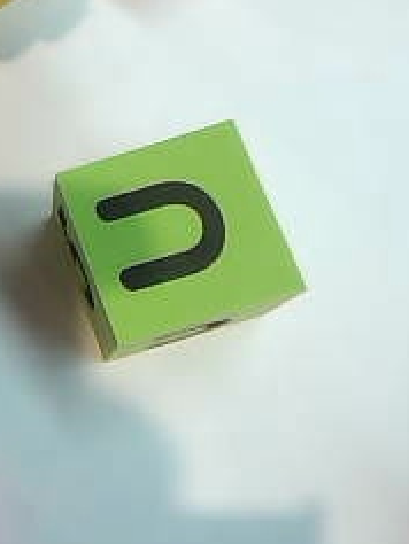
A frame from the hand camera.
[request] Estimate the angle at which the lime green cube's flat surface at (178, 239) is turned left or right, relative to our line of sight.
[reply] Right by 8 deg
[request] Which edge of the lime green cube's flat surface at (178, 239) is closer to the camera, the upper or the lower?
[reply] The lower edge
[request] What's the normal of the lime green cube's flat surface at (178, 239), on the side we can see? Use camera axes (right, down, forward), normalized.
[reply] (0.16, -0.18, -0.97)
